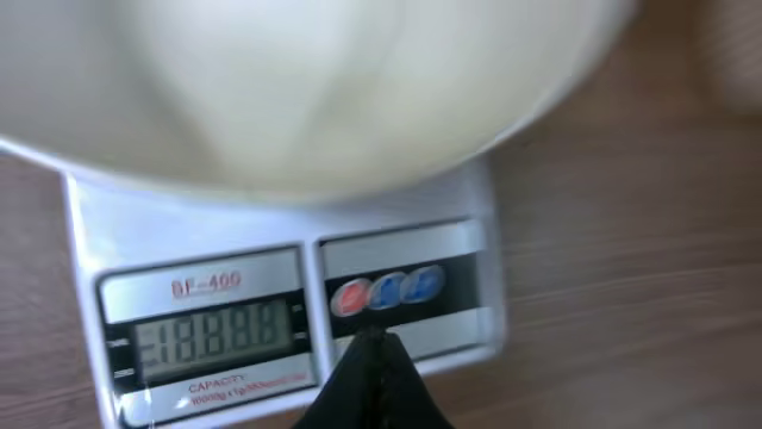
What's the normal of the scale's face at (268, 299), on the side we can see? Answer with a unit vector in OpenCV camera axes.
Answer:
x=0.26, y=0.02, z=-0.97
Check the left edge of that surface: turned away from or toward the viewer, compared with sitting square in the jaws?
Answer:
toward
